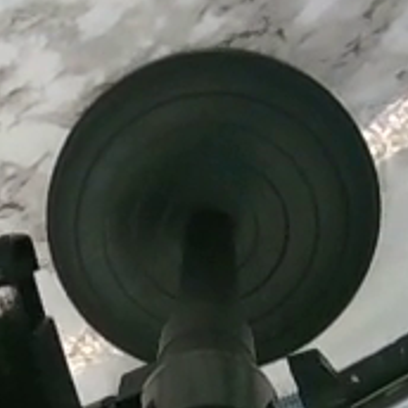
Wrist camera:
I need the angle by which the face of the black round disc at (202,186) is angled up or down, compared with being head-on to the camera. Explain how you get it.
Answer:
Normal (right, down, forward): x=-0.03, y=0.17, z=-0.98
Result: Down by 9 deg.
